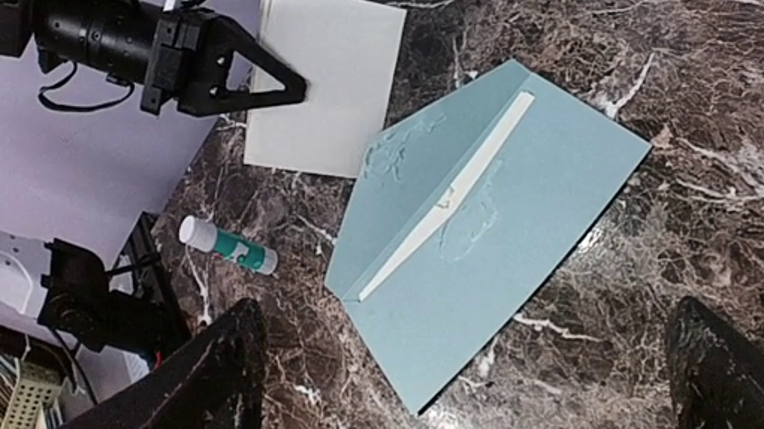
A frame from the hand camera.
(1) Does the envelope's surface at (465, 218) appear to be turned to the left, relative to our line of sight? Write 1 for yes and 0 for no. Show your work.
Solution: Normal (right, down, forward): (-0.64, -0.33, -0.70)
Result: 1
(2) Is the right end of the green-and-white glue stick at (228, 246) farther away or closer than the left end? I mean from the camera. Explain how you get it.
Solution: Ends: right (276, 265); left (180, 225)
Axis, left to right (right, down, forward): (0.63, 0.32, 0.70)
Result: farther away
